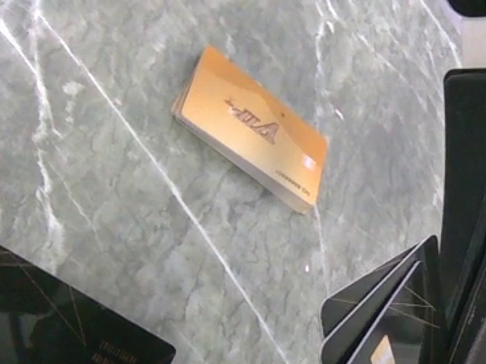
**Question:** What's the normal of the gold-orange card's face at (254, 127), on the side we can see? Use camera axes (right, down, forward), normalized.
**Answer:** (0.58, -0.38, -0.72)

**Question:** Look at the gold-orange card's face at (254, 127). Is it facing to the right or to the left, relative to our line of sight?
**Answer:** right

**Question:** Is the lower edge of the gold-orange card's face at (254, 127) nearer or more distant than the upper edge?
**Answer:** nearer

